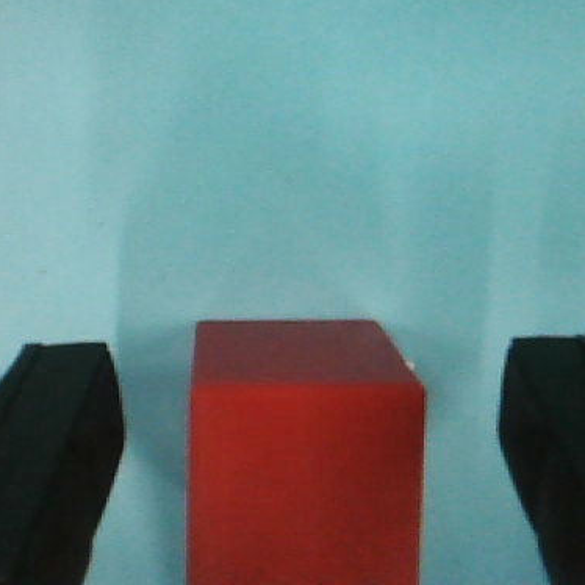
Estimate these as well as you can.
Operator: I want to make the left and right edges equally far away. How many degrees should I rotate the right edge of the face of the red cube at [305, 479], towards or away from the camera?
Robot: turn it 7° towards the camera
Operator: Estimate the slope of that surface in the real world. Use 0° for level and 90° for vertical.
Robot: 2°
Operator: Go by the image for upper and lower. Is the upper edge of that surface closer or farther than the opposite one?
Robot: closer
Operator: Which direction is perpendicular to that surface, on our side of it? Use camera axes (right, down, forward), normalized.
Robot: [0.10, 0.19, -0.98]
